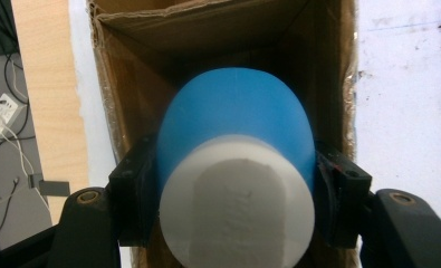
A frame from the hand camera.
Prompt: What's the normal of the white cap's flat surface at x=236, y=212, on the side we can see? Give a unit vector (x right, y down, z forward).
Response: [-0.01, 0.07, -1.00]

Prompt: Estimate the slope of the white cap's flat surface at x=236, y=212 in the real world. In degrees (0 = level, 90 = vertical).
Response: 8°.

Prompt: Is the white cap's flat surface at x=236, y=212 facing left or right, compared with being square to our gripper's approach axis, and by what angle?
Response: Left by 4°.

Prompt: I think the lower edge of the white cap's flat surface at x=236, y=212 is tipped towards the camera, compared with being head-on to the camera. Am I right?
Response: No.

